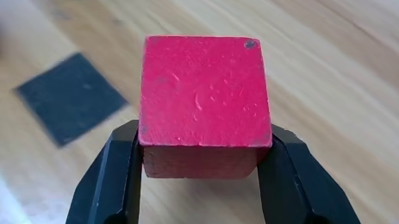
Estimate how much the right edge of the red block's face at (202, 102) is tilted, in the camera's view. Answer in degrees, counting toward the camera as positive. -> -6
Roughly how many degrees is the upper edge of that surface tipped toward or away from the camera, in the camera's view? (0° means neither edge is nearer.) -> 27° away
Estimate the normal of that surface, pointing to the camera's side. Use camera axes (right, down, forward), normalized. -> x=0.09, y=-0.42, z=-0.90
